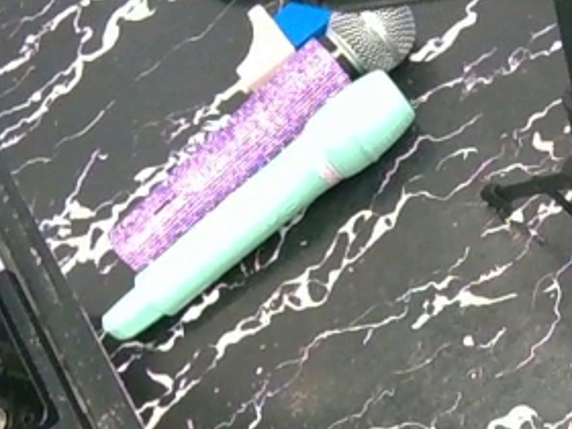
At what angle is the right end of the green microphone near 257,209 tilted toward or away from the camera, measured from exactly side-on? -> 11 degrees toward the camera
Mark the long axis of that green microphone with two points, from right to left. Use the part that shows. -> 399,89 and 109,334
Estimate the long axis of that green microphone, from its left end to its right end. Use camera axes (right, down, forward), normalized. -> [0.75, -0.65, -0.15]
